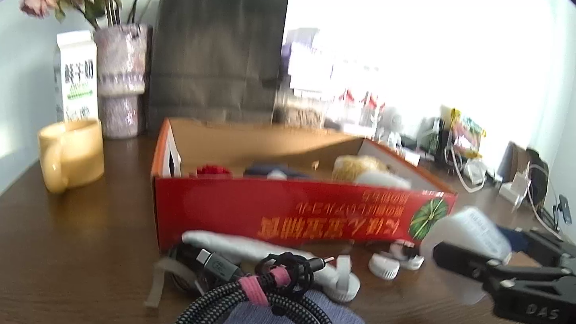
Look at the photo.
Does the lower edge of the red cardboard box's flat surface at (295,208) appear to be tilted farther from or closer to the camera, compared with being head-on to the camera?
farther

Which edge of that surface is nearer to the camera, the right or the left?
left

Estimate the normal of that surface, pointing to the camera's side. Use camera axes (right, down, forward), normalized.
[0.30, 0.39, -0.87]

